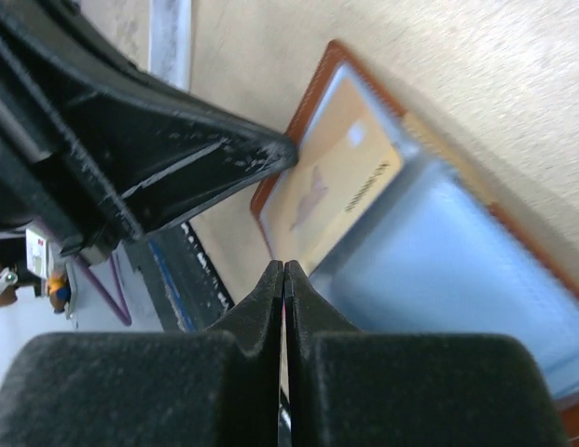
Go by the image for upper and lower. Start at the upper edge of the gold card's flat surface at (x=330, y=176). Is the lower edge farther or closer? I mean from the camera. closer
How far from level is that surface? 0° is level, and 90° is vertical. 19 deg
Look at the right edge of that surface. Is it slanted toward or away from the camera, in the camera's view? toward the camera
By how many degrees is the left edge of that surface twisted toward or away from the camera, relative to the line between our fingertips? 61 deg away from the camera
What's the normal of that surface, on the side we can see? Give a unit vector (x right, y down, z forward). [-0.88, -0.17, -0.45]
